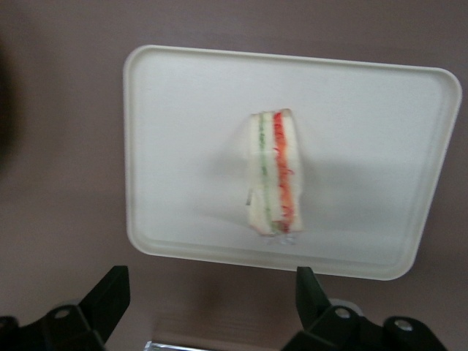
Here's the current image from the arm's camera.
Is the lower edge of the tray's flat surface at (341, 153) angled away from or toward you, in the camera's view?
away
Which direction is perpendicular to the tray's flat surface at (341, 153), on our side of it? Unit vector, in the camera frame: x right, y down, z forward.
[-0.09, 0.26, -0.96]
